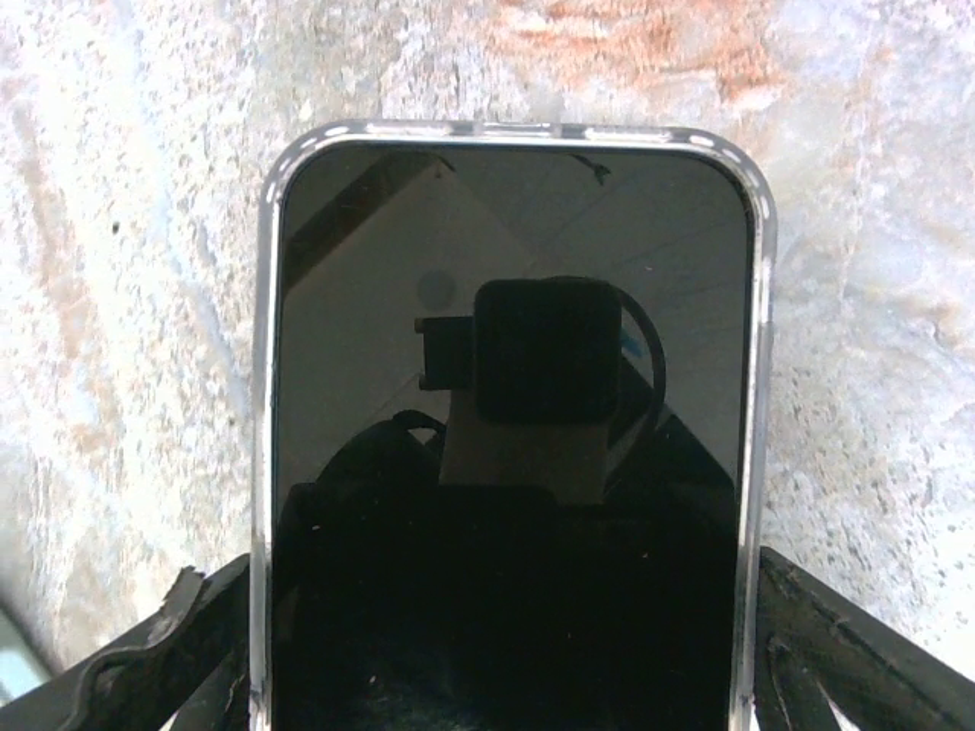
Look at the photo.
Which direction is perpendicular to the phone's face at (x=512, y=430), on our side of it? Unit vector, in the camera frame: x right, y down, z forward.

[-0.06, -0.02, -1.00]

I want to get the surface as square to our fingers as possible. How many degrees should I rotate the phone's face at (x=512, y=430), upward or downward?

Turn it 27 deg downward

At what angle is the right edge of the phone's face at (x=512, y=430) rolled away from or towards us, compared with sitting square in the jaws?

2 deg towards us

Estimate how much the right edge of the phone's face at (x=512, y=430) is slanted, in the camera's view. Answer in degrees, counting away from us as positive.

-1

